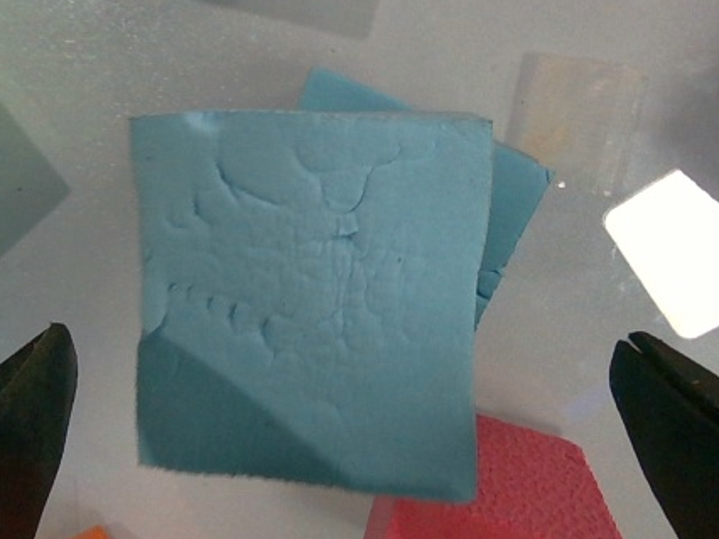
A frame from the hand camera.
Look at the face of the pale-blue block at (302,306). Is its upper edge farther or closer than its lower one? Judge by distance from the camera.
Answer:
closer
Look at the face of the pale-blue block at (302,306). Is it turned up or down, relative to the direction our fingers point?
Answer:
up
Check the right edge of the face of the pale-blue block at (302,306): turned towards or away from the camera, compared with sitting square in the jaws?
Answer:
towards the camera
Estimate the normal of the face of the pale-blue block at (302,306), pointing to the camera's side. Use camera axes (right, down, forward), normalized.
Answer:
x=-0.06, y=0.18, z=-0.98
